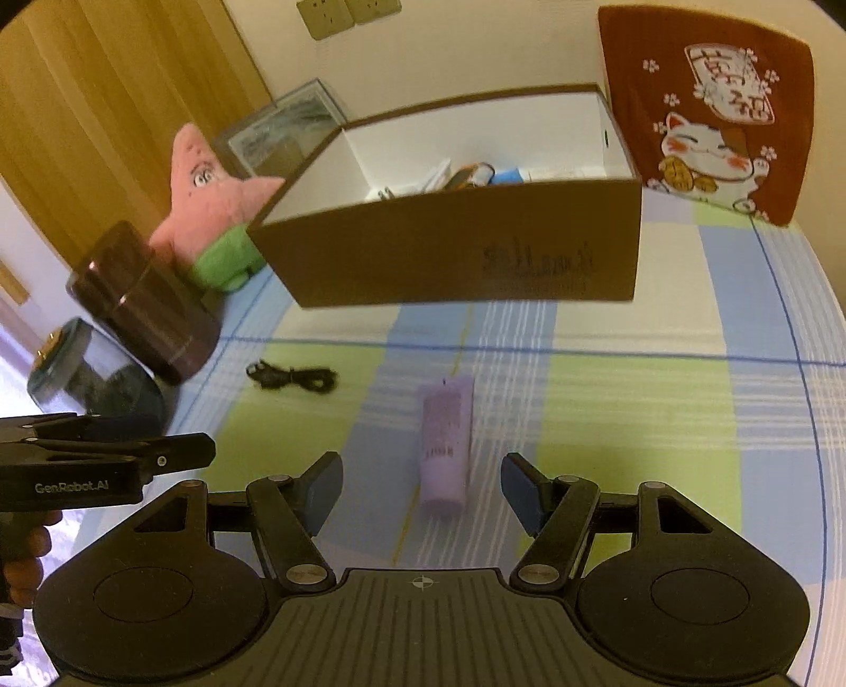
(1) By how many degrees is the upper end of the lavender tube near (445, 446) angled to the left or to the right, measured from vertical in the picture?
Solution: 1 degree right.
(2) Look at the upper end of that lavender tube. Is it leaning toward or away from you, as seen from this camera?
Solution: Away.
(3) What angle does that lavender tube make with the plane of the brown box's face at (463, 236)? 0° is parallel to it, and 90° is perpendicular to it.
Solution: 68 degrees.
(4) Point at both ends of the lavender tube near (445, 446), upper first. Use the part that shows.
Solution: (446, 375) and (443, 516)
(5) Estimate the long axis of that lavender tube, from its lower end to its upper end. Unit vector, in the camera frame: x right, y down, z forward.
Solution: [0.05, -0.60, 0.80]
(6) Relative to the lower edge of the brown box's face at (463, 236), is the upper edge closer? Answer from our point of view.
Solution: Yep.
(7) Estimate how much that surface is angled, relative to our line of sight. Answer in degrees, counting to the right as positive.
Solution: -12
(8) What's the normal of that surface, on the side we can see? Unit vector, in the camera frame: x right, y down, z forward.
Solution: [-0.22, 0.81, -0.54]
